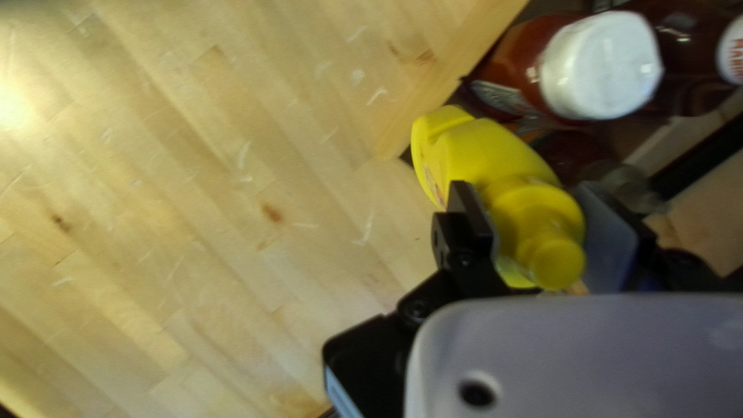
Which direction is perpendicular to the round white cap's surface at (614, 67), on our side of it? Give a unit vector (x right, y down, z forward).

x=0.05, y=0.20, z=-0.98

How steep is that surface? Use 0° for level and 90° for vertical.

7 degrees

